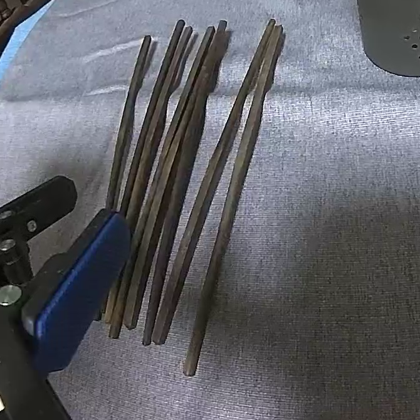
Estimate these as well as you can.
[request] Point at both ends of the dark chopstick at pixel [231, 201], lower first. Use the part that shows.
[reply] [188, 376] and [280, 25]
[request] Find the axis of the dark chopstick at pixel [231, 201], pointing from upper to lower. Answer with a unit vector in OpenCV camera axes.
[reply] (-0.27, 0.91, -0.33)
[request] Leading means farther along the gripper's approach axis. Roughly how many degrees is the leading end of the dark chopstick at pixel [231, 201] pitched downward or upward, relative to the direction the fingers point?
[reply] 37 deg up
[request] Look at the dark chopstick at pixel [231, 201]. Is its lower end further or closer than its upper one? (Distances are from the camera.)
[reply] Closer
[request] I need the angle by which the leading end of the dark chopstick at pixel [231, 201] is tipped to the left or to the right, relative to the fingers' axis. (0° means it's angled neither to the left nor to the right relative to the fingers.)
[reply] 12 deg right
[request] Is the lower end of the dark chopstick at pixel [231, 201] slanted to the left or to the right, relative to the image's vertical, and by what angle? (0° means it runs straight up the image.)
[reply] 15 deg left
